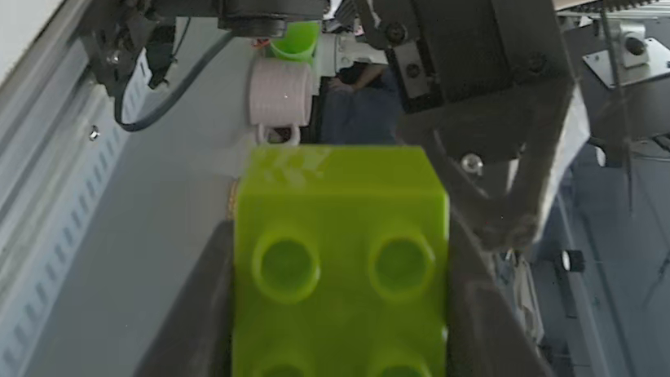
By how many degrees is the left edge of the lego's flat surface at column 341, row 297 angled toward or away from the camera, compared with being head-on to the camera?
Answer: 4° toward
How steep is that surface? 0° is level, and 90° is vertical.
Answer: 83°
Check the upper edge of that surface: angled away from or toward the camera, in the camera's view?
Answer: Toward
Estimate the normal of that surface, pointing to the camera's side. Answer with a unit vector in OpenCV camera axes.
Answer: x=0.06, y=0.44, z=-0.90
